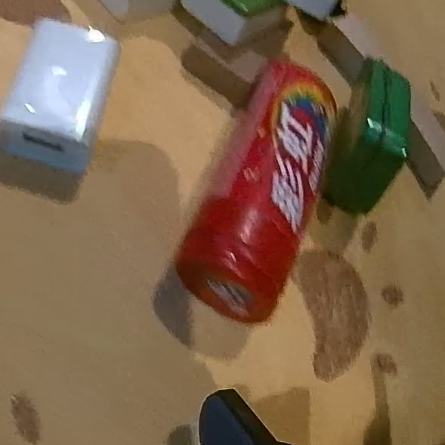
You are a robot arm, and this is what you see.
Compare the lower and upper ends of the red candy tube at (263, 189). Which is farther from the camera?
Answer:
upper
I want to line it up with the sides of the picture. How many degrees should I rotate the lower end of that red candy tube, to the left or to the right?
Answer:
turn it right by 19 deg
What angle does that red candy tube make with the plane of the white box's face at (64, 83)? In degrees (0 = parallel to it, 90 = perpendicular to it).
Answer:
0 deg
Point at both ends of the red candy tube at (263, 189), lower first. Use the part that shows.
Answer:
(215, 310) and (299, 65)
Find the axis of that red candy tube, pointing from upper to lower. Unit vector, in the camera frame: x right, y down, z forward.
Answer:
[-0.35, 0.79, -0.50]
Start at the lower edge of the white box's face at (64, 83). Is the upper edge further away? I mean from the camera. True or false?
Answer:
true
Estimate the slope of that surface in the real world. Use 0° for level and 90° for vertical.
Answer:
3 deg
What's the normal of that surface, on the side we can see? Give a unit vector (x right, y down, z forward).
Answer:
[0.42, -0.34, -0.84]
